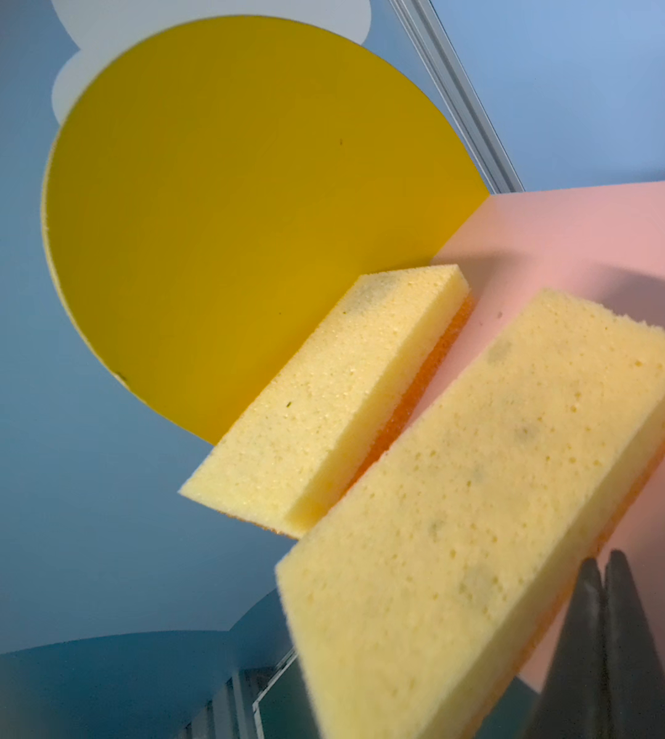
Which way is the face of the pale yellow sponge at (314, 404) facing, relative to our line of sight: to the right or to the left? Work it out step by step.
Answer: Normal (right, down, forward): x=-0.68, y=-0.58, z=-0.45
Result: left
